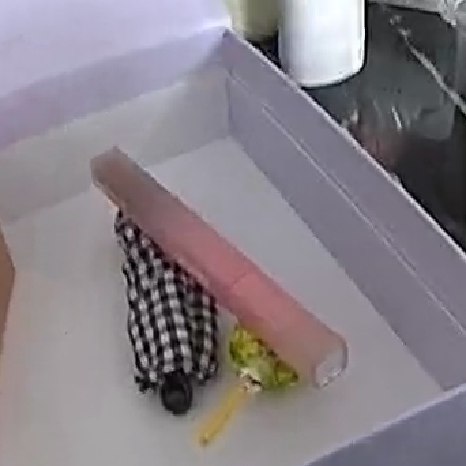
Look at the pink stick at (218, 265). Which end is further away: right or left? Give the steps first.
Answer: Ends: left (96, 156); right (342, 375)
Axis, right to left (right, down, forward): (-0.58, -0.48, 0.66)
Result: left
